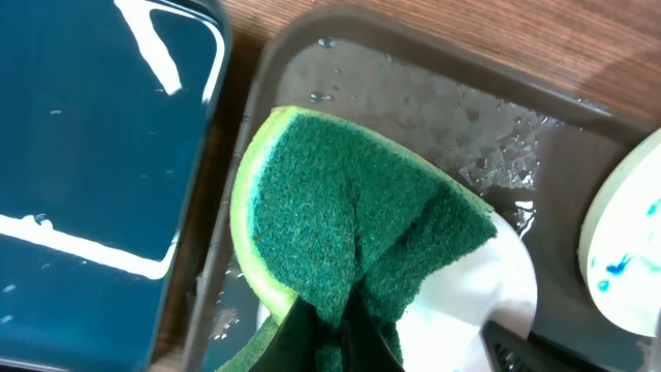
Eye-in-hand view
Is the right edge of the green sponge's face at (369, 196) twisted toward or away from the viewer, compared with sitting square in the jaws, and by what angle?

10° away from the viewer

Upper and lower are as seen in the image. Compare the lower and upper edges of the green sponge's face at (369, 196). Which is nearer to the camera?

The lower edge

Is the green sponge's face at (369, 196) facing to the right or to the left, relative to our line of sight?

To the right

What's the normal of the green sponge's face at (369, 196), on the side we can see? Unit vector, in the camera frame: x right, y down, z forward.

x=0.17, y=-0.18, z=-0.97

